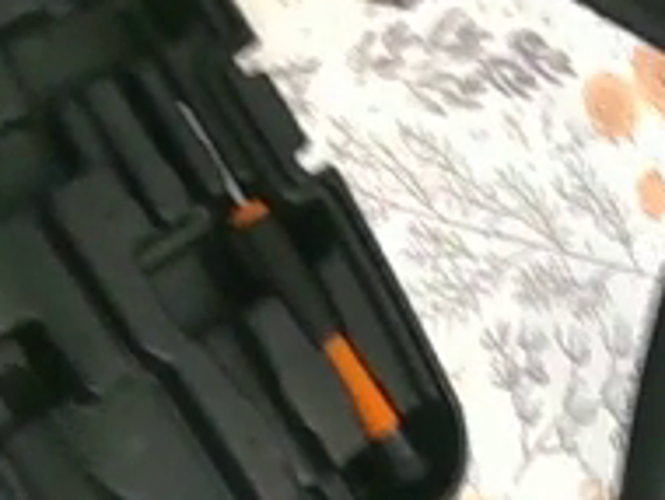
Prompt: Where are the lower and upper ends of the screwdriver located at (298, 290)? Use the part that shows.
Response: (416, 472) and (176, 103)

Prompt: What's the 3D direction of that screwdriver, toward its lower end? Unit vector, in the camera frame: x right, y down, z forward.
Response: (0.54, 0.84, 0.02)

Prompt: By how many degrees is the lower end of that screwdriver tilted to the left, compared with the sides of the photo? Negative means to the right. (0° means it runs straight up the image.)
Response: -33

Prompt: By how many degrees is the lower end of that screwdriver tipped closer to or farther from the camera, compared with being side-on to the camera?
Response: 2 degrees farther.

